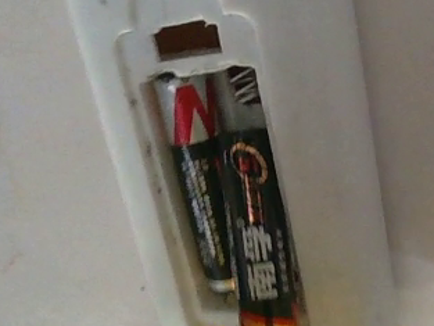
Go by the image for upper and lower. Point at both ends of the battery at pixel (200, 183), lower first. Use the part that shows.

(221, 293) and (181, 73)

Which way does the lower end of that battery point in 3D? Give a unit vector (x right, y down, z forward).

x=0.16, y=0.94, z=0.32

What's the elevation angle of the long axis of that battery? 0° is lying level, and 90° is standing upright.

0 degrees

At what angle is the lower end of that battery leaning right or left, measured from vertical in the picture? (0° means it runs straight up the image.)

10 degrees right

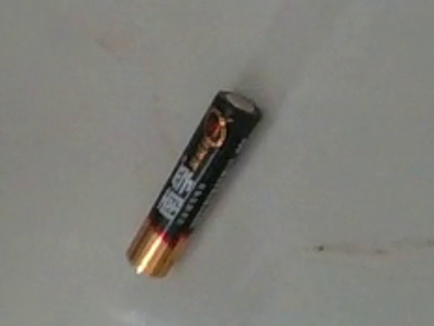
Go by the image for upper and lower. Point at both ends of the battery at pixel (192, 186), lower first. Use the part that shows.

(141, 275) and (244, 96)

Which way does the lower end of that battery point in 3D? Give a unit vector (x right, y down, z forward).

x=-0.47, y=0.81, z=0.36

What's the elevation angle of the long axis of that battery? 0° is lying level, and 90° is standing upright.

1 degree

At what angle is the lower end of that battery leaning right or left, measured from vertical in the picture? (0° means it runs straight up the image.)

30 degrees left

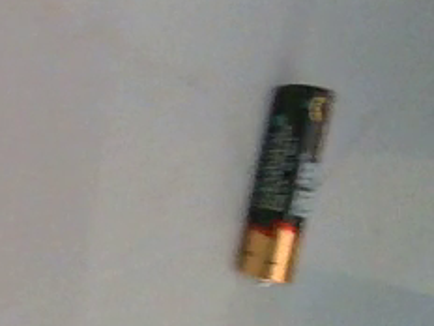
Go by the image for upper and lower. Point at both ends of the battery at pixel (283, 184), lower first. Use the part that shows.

(262, 282) and (305, 84)

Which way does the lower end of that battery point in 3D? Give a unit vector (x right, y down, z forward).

x=-0.19, y=0.98, z=-0.08

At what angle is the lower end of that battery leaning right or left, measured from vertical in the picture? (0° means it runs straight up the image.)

12 degrees left

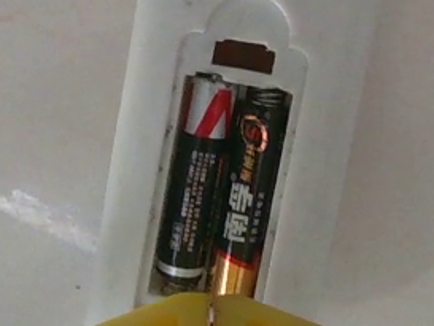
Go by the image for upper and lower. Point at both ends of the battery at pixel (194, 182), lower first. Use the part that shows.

(176, 294) and (211, 74)

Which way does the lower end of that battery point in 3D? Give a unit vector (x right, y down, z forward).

x=-0.16, y=0.96, z=0.21

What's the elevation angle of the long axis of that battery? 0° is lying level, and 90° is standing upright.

0 degrees

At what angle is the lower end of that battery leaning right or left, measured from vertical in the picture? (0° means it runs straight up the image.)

9 degrees left

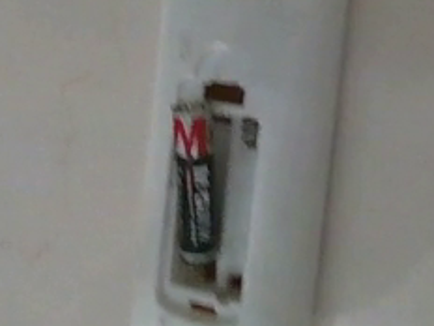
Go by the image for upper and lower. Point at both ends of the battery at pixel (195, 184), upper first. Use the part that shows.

(191, 100) and (199, 269)

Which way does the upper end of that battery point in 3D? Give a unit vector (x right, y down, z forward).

x=-0.04, y=-0.97, z=-0.26

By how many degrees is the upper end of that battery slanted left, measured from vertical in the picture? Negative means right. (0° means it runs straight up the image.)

3

